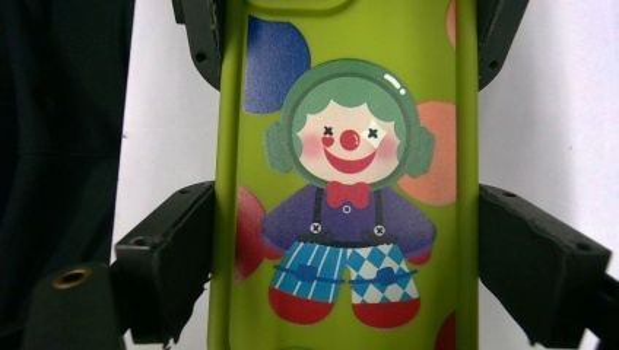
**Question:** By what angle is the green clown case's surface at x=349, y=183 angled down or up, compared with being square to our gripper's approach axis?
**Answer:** Up by 23°

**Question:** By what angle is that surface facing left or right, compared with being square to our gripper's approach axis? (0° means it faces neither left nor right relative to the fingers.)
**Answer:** Left by 1°

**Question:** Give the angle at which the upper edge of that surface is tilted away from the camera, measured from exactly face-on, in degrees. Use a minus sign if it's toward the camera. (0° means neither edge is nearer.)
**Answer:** 4

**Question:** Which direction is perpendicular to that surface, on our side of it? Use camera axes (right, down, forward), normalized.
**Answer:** (-0.01, -0.09, -1.00)

